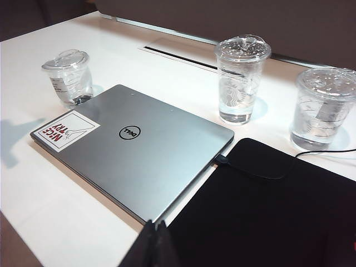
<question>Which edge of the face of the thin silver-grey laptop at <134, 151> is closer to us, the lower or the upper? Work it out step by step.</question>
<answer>Normal (right, down, forward): (-0.06, -0.75, -0.66)
Result: Lower.</answer>
